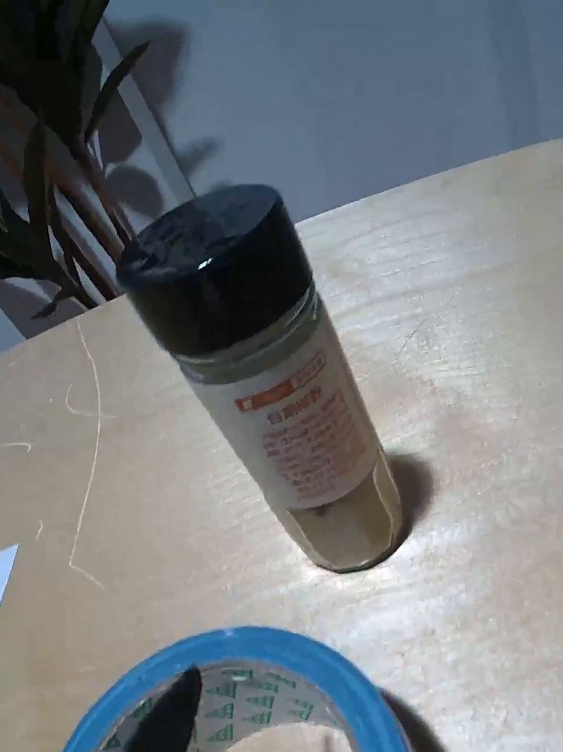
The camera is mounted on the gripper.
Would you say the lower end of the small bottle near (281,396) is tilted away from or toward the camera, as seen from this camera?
away
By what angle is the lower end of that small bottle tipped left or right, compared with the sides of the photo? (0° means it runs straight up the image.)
right by 27°
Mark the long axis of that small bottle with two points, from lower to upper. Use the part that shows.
(368,566) and (183,203)
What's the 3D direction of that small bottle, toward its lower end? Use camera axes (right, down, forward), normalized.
(0.37, 0.75, 0.55)
